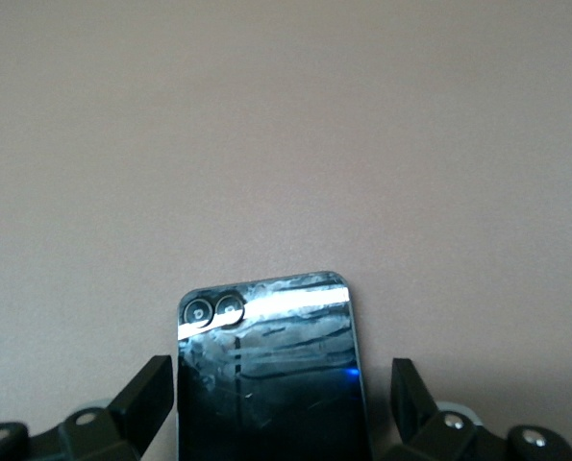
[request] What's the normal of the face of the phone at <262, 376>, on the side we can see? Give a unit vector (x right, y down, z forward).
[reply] x=-0.12, y=-0.31, z=-0.94
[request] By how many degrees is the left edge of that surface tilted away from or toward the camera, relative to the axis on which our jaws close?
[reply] 4° away.
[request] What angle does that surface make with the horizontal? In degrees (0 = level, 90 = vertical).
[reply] 4°.
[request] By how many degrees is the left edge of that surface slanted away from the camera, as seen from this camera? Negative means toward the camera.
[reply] 10
